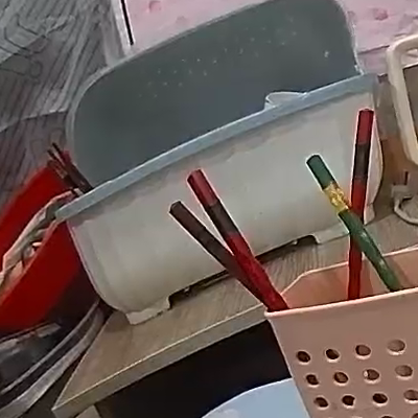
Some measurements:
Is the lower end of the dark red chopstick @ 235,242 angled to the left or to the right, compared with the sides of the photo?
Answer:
Right.
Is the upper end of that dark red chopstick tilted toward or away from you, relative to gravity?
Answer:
Away.
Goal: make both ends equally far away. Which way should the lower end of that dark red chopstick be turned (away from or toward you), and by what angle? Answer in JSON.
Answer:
{"turn": "away", "degrees": 1}
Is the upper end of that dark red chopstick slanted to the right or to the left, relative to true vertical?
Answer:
Left.
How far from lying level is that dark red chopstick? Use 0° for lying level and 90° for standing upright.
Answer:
73°.
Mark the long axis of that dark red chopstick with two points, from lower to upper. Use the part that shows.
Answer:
280,312 and 193,170
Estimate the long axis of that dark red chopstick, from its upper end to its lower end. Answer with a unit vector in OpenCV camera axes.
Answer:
[0.56, 0.82, -0.08]
